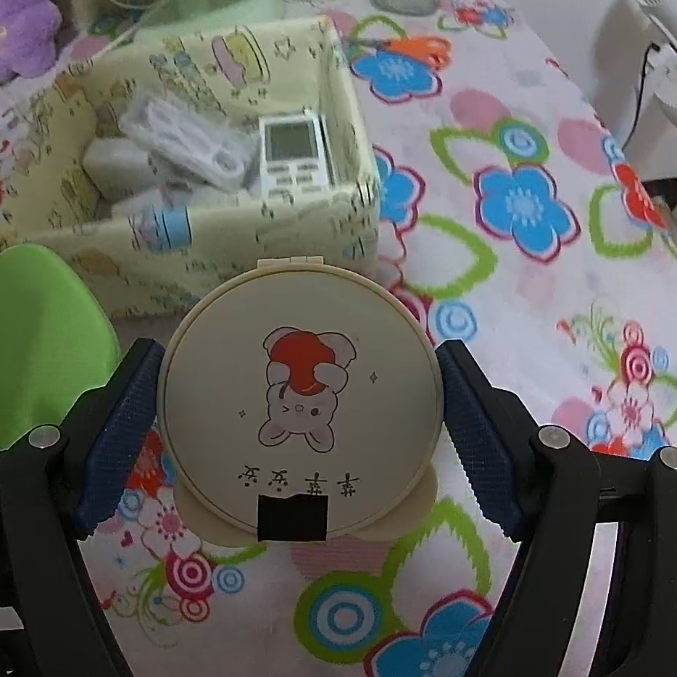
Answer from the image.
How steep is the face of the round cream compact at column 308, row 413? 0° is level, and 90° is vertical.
16°
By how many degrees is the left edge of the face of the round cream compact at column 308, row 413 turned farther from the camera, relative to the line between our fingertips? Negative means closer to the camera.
2
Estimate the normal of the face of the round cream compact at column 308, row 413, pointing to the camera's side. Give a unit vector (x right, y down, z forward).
x=0.05, y=-0.06, z=-1.00
